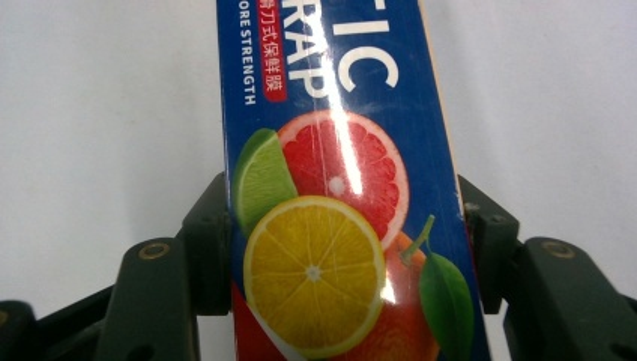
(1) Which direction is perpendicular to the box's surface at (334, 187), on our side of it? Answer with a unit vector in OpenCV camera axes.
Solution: (0.00, -0.17, -0.99)
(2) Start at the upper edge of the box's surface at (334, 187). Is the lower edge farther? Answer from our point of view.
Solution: no
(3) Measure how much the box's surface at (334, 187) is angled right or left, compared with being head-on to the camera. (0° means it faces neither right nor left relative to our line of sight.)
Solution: right by 3 degrees
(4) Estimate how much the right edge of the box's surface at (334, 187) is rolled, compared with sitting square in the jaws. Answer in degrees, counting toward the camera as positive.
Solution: 1
